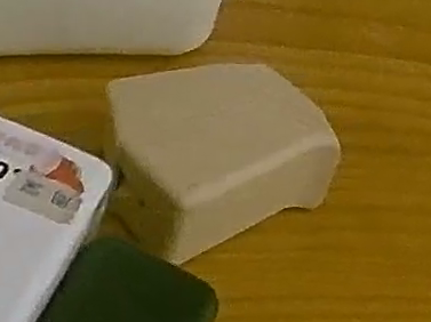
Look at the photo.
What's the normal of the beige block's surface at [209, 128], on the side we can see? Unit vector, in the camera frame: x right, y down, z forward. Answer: (0.20, -0.71, -0.68)
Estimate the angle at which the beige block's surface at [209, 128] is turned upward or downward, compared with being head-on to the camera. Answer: Up by 49°.
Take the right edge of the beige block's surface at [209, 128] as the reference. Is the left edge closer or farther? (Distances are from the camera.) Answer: Closer.
